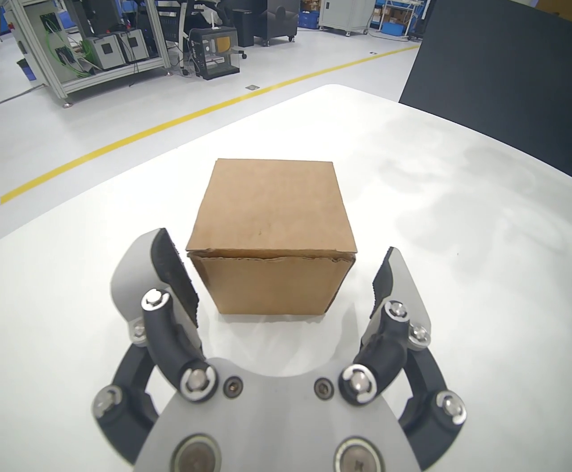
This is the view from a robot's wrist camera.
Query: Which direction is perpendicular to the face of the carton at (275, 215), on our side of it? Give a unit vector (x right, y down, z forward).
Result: x=0.04, y=-0.61, z=-0.79
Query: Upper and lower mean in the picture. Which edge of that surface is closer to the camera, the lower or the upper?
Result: Lower
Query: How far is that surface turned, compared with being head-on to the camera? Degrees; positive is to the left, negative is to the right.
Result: 0
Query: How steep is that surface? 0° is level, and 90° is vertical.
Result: 1°
